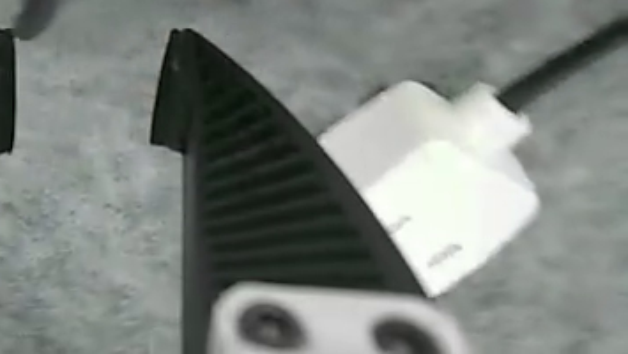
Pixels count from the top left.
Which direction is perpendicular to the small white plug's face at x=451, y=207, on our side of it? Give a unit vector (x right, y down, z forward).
[0.25, 0.67, -0.70]

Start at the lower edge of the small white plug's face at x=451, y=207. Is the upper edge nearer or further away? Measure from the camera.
nearer

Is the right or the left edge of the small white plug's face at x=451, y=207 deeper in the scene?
right

